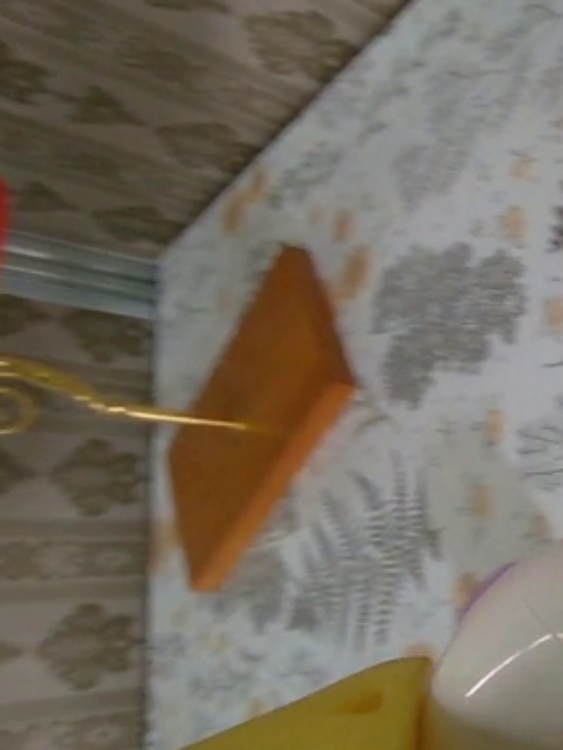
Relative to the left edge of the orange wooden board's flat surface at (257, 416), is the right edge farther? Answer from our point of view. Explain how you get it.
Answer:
Normal (right, down, forward): x=-0.89, y=-0.14, z=-0.43
Result: No.
